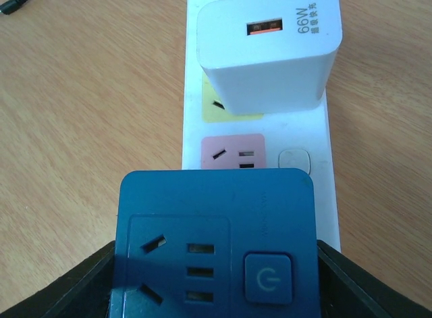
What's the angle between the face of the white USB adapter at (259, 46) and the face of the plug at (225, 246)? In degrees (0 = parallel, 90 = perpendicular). 6°
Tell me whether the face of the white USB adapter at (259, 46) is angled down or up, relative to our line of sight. Up
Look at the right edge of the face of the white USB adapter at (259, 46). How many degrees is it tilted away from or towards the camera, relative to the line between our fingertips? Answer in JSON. {"direction": "towards", "degrees": 12}
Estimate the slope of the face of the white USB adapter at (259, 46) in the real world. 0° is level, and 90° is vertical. 3°
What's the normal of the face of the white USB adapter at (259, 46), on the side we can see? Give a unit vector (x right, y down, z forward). (-0.22, -0.17, -0.96)
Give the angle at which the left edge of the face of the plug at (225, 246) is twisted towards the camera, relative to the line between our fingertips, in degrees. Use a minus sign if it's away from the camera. -8
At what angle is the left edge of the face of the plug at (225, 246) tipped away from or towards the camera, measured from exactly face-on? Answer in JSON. {"direction": "away", "degrees": 6}
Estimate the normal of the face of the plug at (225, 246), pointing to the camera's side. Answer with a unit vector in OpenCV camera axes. (-0.14, -0.23, -0.96)
